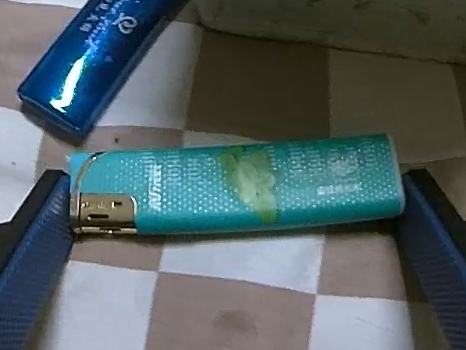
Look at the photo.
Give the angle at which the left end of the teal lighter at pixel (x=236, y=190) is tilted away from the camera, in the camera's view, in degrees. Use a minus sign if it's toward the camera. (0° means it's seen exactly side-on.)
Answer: 2
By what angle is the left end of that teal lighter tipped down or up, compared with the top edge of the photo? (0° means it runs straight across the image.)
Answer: 3 deg down
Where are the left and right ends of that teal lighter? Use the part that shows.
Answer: (x=69, y=194) and (x=402, y=174)
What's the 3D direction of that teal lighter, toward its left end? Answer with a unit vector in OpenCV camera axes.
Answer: x=-1.00, y=0.06, z=0.04
